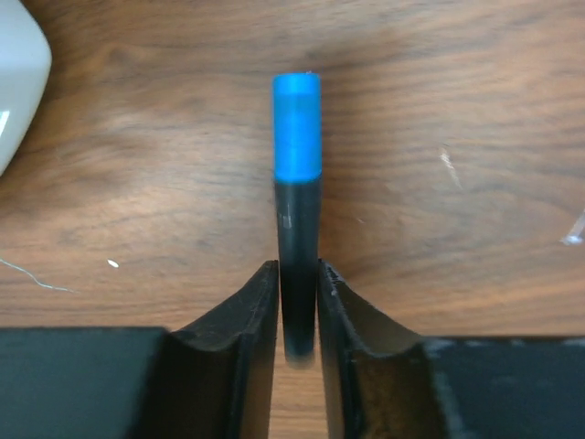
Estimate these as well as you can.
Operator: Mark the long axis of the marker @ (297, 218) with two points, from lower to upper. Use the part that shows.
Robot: (298, 361) and (297, 73)
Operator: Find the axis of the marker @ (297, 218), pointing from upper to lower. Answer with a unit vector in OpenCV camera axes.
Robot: (0.01, 0.90, 0.44)
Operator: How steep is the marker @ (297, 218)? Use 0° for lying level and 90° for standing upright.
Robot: 2°
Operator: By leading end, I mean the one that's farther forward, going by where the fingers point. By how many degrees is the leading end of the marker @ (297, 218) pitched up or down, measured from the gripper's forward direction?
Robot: Up by 67°
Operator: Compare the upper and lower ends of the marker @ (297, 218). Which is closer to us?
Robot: Upper
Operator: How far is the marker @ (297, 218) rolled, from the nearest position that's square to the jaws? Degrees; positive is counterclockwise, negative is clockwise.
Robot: 0
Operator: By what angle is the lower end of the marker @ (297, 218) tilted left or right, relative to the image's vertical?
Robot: 0°
